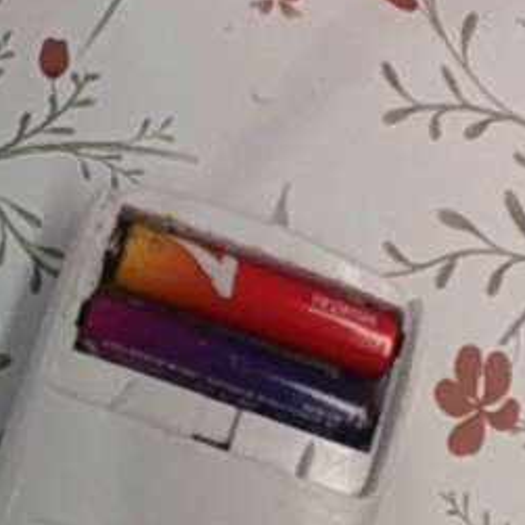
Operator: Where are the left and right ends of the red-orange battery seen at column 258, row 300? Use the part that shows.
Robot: column 118, row 250 and column 396, row 354
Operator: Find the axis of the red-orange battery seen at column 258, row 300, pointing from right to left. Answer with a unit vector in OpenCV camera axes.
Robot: (-0.93, -0.34, -0.16)
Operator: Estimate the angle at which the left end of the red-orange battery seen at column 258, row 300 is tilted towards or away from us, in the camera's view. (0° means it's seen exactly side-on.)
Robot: towards us by 11 degrees
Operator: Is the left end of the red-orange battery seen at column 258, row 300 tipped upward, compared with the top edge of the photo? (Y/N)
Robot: Y
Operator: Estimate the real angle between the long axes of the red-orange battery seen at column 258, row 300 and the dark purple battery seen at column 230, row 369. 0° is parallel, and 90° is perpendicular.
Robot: 2 degrees
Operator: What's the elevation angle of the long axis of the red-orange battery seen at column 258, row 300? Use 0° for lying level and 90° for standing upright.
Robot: 0 degrees
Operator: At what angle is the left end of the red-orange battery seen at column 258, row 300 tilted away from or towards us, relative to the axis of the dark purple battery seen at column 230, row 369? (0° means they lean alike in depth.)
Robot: away from us by 2 degrees
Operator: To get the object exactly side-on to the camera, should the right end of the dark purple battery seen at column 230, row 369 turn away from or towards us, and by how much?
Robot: turn it towards us by 12 degrees
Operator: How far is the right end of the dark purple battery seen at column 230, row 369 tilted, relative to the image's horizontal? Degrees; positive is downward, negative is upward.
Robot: 20
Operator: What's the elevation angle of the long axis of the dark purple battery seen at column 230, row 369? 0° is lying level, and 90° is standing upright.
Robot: 1 degree
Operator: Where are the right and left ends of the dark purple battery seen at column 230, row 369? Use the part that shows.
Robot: column 375, row 424 and column 83, row 316
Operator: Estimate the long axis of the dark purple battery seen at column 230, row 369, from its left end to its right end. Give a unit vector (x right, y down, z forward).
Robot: (0.92, 0.34, 0.19)
